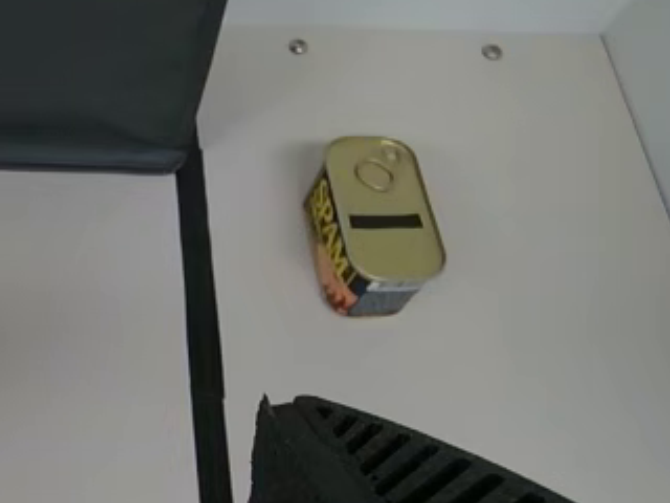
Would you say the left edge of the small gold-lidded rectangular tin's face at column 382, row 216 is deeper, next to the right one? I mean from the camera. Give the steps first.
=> Normal (right, down, forward): x=0.30, y=-0.54, z=-0.78
Result: nope
